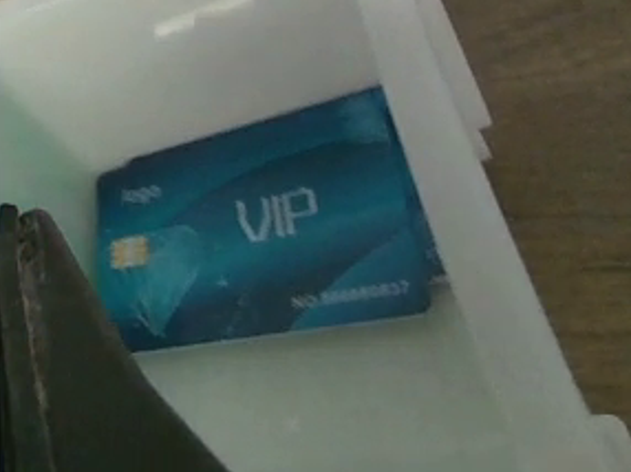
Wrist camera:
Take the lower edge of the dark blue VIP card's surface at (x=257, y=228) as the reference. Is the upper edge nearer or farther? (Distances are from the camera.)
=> Farther
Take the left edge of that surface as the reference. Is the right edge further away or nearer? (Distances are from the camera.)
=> Nearer
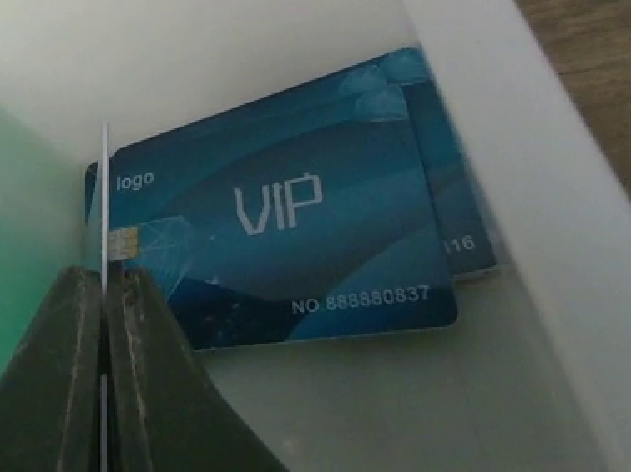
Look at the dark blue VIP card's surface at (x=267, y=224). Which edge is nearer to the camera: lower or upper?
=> Lower
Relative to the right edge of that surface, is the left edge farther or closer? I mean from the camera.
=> Farther
